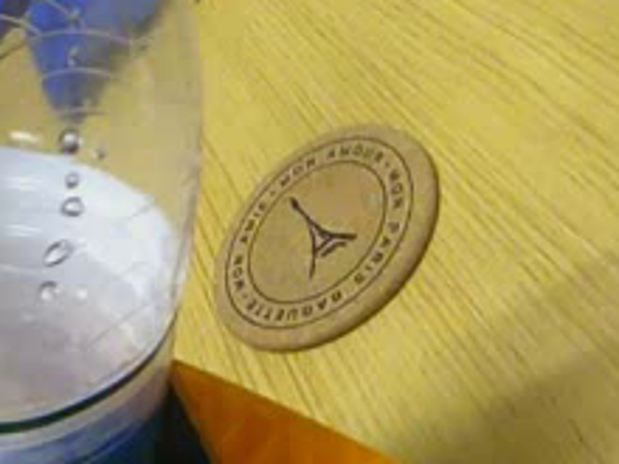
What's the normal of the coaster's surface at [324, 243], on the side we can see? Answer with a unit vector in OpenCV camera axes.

x=-0.60, y=-0.46, z=-0.65

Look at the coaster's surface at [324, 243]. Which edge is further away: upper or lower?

upper

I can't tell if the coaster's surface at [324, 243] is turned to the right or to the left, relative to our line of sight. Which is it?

left

